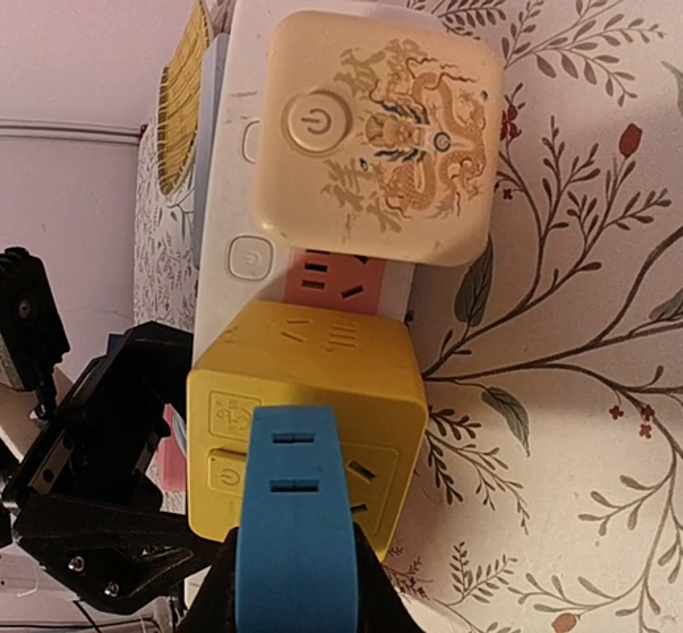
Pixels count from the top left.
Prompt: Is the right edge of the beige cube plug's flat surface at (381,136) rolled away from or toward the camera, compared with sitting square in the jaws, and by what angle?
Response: 6 deg toward the camera

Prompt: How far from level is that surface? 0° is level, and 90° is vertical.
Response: 57 deg

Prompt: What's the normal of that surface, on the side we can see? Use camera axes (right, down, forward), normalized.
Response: (0.00, 0.29, -0.96)

